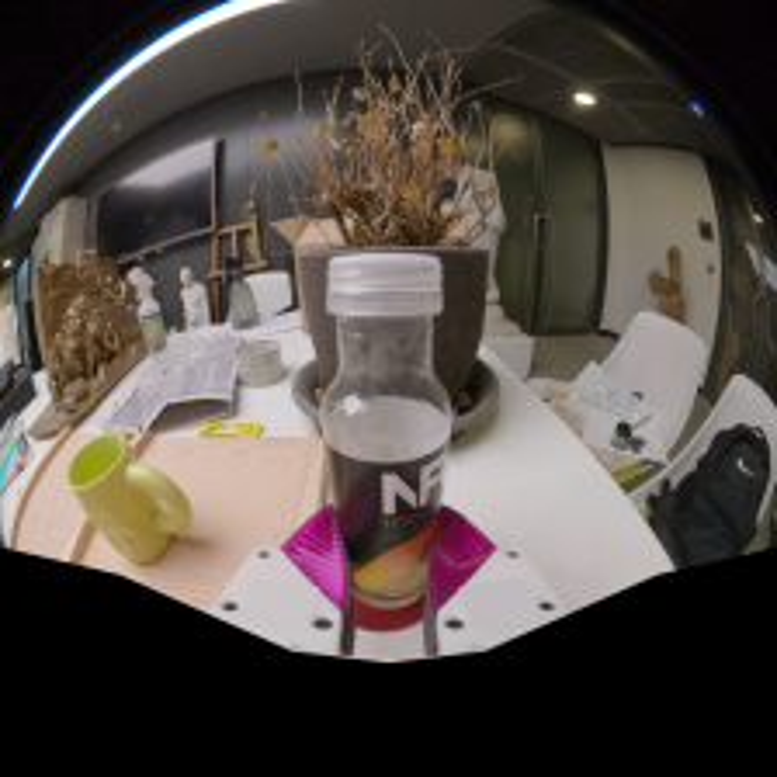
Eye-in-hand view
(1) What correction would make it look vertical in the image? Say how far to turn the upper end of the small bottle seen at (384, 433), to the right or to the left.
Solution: Turn it to the right by 2 degrees
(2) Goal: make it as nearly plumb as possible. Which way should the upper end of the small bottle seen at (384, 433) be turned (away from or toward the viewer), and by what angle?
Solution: Turn it toward the viewer by 14 degrees
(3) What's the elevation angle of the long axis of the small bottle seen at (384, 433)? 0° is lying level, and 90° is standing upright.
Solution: 76 degrees
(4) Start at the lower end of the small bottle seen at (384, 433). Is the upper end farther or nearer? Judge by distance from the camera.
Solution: Nearer
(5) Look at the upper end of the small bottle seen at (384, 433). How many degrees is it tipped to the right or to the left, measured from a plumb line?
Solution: 0 degrees
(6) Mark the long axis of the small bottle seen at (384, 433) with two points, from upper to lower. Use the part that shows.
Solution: (379, 254) and (391, 609)
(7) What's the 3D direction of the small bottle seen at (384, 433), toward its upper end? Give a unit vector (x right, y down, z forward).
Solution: (-0.03, -0.97, -0.25)
